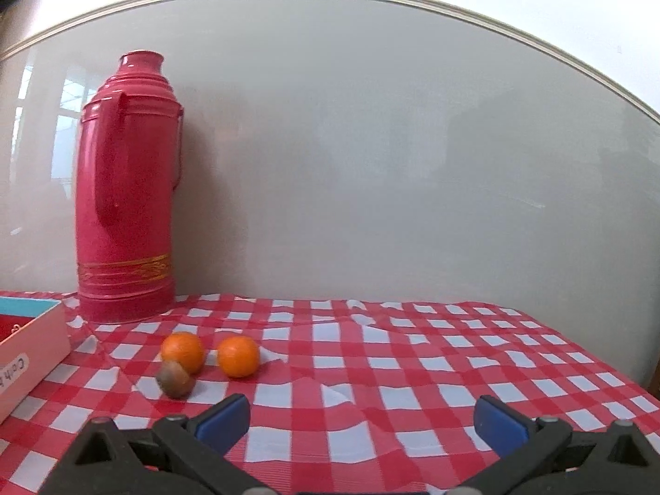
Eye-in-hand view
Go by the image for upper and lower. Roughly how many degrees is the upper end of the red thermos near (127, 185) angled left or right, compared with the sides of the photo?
Right by 4 degrees.
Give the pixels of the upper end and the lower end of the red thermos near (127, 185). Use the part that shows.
(149, 50) and (131, 321)
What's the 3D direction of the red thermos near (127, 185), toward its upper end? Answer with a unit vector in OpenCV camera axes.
[0.11, -0.98, -0.16]
